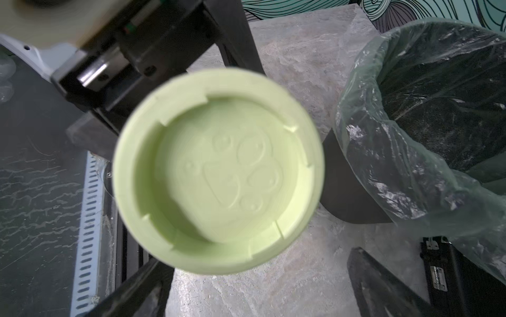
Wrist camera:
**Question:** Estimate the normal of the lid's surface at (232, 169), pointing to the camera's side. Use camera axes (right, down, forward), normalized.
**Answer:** [0.09, 0.22, -0.97]

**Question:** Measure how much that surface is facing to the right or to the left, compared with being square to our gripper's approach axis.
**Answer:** right by 7 deg

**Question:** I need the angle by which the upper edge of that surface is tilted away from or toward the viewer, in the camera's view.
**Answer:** toward by 16 deg

